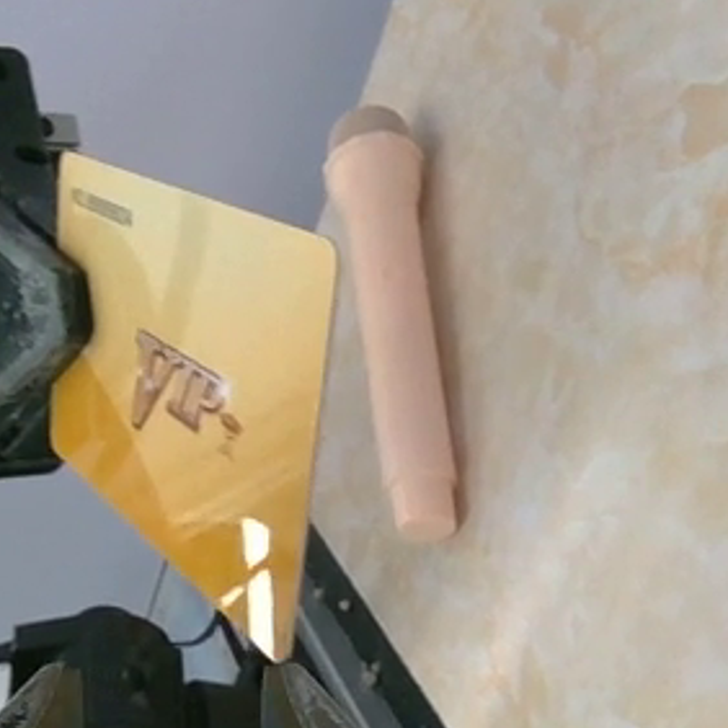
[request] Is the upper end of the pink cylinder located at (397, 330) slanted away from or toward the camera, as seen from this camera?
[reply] away from the camera
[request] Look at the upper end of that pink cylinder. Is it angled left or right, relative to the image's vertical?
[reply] left
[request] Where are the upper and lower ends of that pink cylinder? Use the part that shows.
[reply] (362, 106) and (430, 543)
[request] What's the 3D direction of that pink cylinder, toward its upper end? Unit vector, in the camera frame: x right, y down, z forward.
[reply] [-0.12, -0.82, 0.56]
